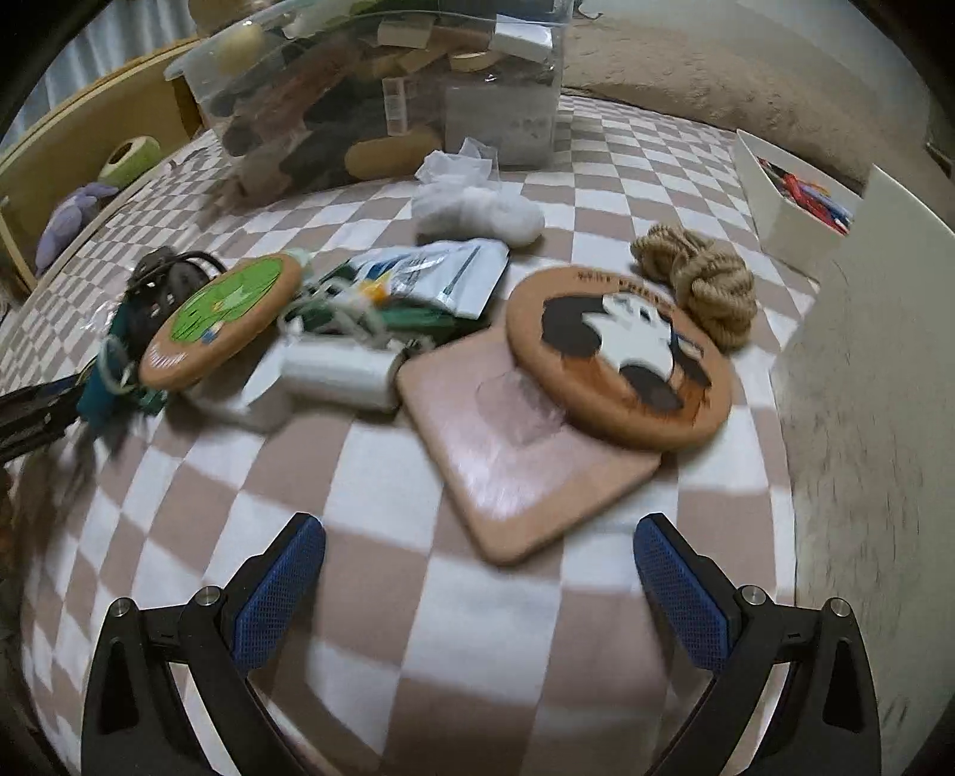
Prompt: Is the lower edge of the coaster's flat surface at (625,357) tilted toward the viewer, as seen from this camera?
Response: yes

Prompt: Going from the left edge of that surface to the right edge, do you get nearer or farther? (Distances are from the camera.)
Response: farther

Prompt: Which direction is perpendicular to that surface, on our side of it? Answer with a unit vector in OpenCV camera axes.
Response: x=0.16, y=-0.67, z=-0.73

